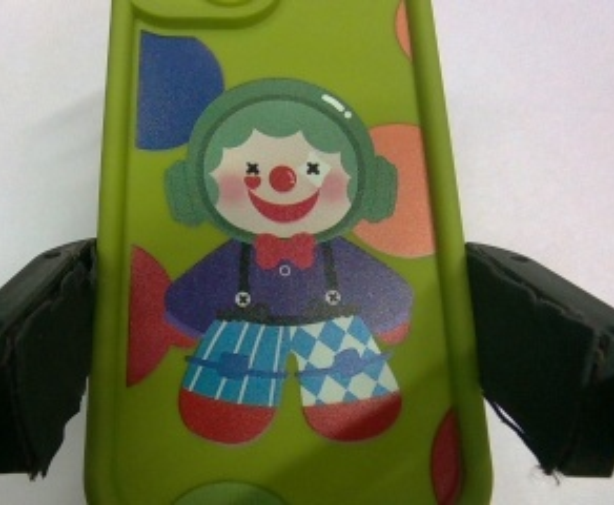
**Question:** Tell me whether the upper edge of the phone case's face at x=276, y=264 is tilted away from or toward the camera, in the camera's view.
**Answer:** away

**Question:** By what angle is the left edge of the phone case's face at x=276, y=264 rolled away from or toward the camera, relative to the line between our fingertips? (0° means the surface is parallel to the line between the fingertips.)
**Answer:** 0°

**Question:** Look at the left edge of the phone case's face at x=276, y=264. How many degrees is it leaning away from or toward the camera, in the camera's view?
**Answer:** 5° toward

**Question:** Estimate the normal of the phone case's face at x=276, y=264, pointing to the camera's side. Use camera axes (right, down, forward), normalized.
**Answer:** [0.16, -0.22, -0.96]

